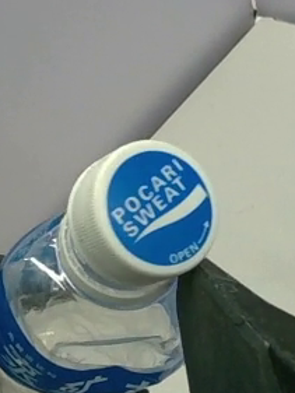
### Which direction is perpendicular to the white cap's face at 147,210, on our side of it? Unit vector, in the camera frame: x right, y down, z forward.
[0.32, -0.26, -0.91]

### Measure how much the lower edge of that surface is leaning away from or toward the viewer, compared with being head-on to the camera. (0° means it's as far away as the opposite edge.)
14 degrees toward the viewer

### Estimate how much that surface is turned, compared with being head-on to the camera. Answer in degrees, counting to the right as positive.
19

